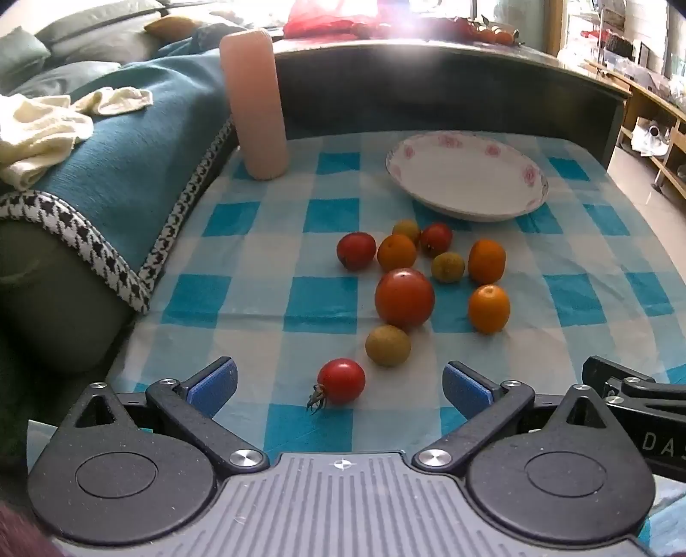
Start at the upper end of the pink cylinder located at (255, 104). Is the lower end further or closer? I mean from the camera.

Further

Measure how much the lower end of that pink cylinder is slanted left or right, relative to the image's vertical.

12 degrees right

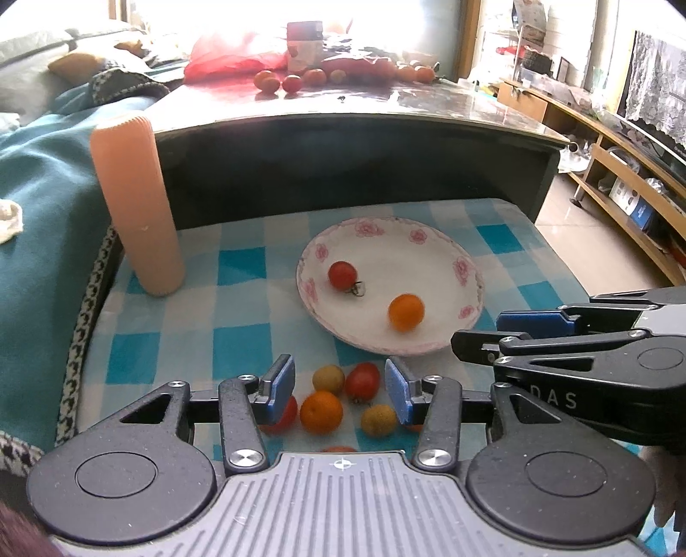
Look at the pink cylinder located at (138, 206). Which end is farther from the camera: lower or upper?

The lower end

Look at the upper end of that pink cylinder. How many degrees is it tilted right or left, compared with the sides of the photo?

16 degrees left

